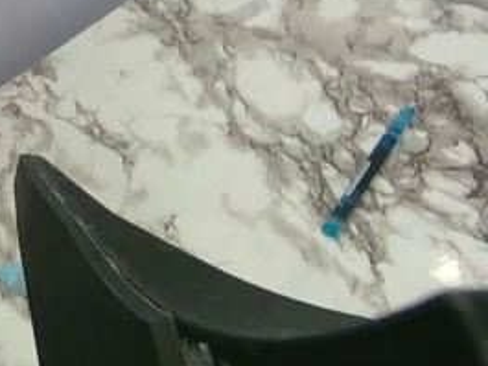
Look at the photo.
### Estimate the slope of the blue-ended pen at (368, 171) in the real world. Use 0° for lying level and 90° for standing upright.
0°

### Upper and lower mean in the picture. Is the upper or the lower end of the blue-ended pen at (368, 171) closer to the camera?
Lower

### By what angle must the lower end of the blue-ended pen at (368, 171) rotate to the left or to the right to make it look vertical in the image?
Turn it right by 34°

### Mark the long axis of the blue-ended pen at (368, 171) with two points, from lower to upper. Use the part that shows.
(326, 234) and (412, 105)

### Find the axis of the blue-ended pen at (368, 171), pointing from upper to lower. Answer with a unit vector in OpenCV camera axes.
[-0.51, 0.74, -0.45]

